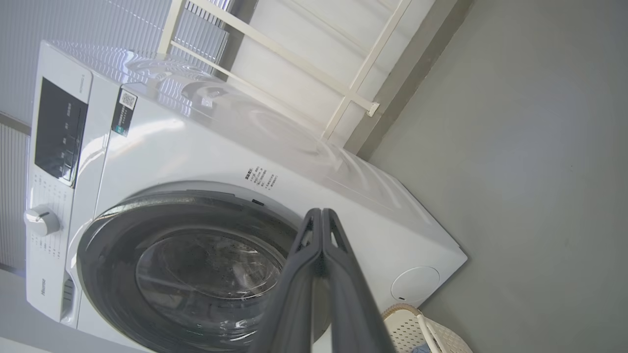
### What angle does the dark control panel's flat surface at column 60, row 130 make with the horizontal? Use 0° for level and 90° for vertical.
80°

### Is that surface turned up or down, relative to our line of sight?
down

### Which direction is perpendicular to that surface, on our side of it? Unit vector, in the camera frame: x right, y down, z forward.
[-0.07, 0.32, -0.94]

